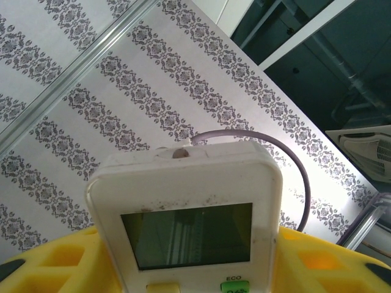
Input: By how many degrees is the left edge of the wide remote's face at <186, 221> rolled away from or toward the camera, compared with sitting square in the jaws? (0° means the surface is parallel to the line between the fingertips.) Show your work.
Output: Normal (right, down, forward): x=0.03, y=0.43, z=-0.90
Line between the fingertips: x=1.00, y=0.01, z=0.01
Result: toward by 1°
